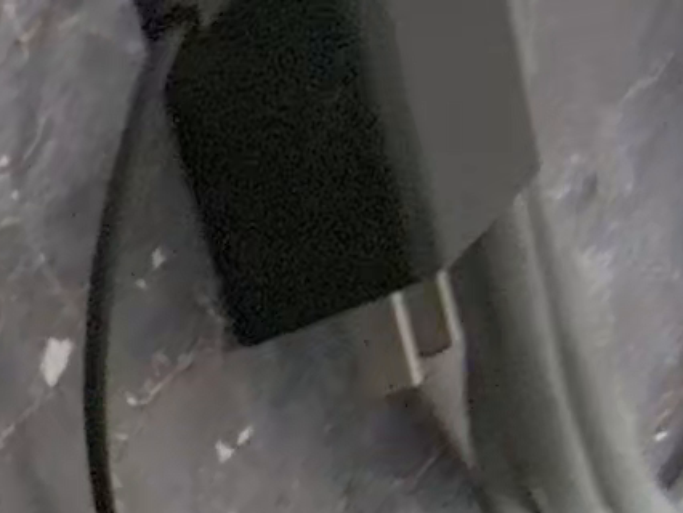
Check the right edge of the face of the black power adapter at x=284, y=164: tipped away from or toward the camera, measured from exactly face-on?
Toward
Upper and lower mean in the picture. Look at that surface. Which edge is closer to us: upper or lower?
Upper
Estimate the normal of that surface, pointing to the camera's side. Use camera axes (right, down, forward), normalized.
x=-0.39, y=0.32, z=-0.87
